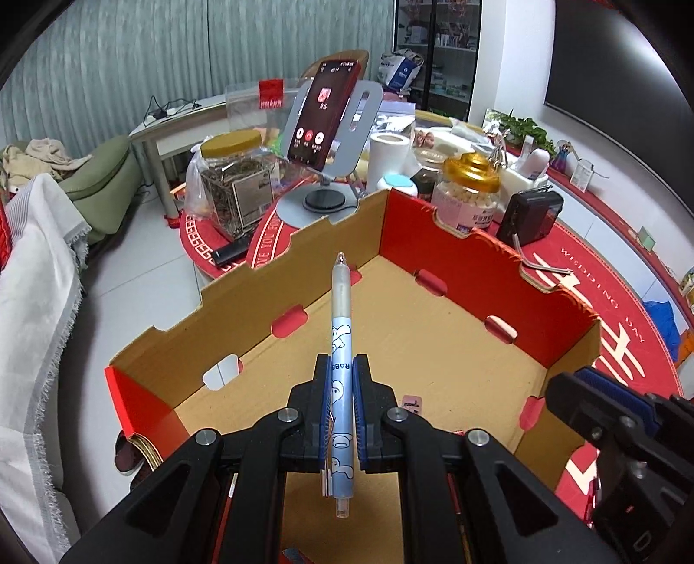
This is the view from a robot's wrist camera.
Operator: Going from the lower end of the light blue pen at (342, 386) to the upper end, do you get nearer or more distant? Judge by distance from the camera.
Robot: more distant
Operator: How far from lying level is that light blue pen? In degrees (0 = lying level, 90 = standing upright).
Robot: 3°
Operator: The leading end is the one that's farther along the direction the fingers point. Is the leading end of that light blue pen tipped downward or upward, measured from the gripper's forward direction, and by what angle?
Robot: 37° up
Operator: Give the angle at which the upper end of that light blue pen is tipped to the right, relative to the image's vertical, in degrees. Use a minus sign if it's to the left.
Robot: 0
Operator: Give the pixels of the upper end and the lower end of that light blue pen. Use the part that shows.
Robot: (341, 252) and (343, 517)
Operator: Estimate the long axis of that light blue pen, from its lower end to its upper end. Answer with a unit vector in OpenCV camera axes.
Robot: x=-0.02, y=-0.76, z=0.65
